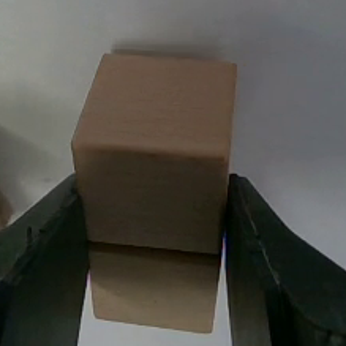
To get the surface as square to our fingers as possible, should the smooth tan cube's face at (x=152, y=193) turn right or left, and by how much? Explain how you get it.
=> Normal (right, down, forward): (-0.11, 0.70, -0.71)
Fingers: (0.02, -0.83, 0.56)
Result: turn it right by 5°
